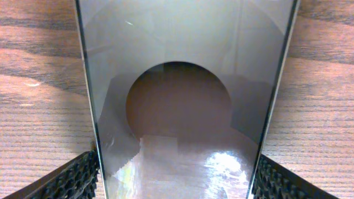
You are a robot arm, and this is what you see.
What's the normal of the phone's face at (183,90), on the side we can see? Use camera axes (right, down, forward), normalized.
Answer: x=-0.02, y=0.36, z=-0.93
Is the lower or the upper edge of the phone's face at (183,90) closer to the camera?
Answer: upper
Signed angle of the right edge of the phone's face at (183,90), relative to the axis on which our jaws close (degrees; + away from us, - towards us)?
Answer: -1
